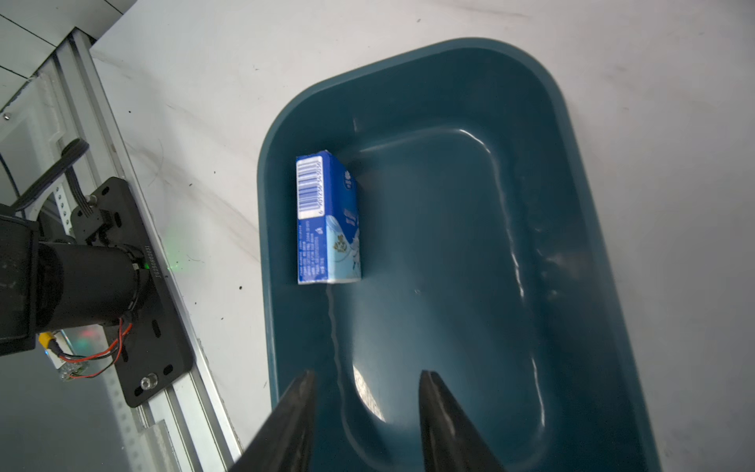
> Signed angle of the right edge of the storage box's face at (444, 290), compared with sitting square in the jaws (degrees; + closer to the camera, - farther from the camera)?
13
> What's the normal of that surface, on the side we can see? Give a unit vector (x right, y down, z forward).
x=-0.19, y=-0.12, z=-0.97
